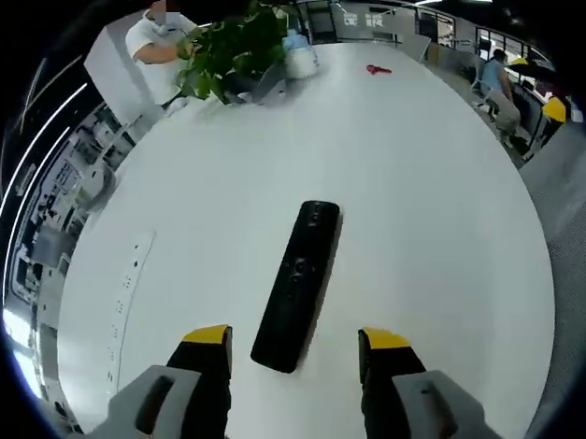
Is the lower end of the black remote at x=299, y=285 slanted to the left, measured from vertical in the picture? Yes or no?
Yes

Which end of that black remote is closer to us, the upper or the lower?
Lower

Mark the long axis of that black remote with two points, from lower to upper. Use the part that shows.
x=270, y=368 and x=326, y=201

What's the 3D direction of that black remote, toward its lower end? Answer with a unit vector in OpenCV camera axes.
(-0.32, 0.83, -0.45)

